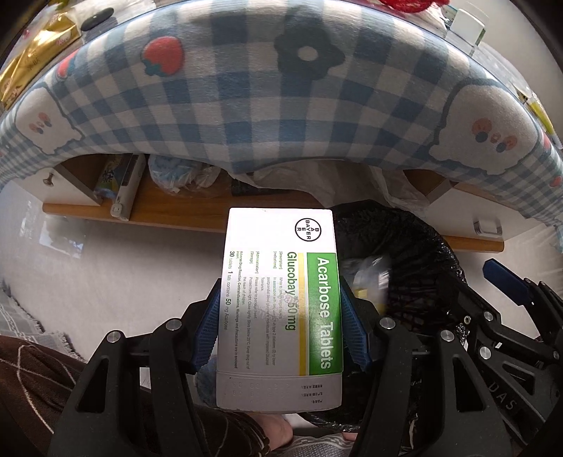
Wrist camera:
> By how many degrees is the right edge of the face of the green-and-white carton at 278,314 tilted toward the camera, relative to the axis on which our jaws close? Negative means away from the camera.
0
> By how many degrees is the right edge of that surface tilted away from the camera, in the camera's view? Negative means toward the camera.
1
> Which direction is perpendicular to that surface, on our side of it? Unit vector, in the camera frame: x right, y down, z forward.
x=0.03, y=-0.48, z=-0.88
